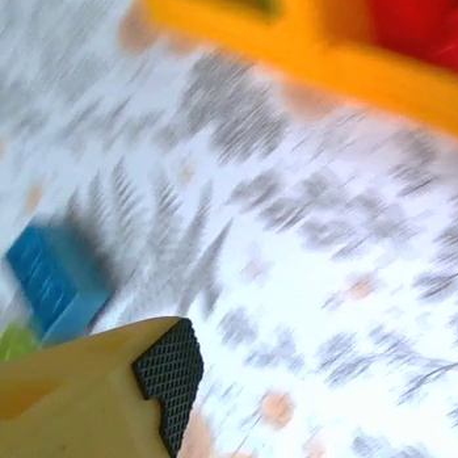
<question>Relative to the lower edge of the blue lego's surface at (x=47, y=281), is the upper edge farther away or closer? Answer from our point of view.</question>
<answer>Farther away.</answer>
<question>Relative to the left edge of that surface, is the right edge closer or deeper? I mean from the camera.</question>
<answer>Closer.</answer>
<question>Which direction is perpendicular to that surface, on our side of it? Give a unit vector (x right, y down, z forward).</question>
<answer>(-0.63, -0.13, -0.76)</answer>
